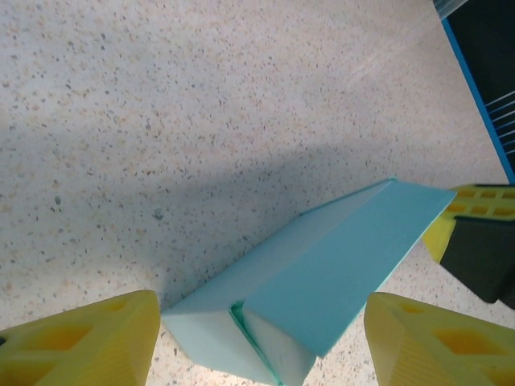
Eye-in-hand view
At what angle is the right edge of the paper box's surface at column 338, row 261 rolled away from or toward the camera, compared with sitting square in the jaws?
6° toward
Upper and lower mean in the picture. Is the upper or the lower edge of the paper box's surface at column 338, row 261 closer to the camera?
lower
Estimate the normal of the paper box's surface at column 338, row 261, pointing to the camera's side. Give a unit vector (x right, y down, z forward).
(-0.11, -0.91, -0.41)
